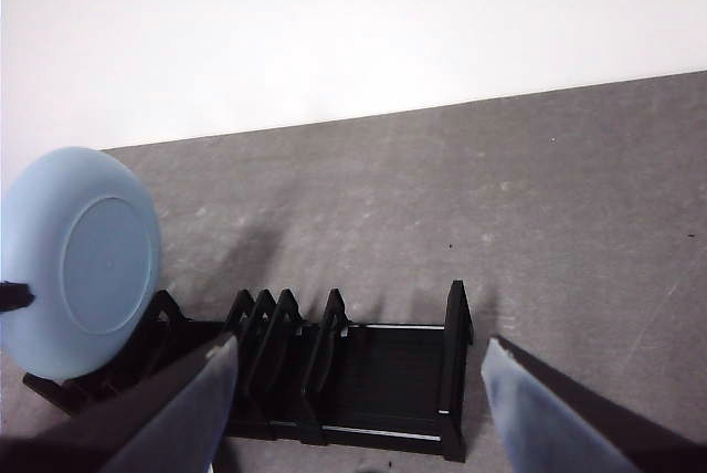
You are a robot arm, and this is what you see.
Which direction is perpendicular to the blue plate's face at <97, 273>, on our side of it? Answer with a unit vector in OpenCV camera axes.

x=0.98, y=0.12, z=-0.17

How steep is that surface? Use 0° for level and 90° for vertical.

76°

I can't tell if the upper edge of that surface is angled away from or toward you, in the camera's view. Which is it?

toward me

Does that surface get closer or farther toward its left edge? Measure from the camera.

closer

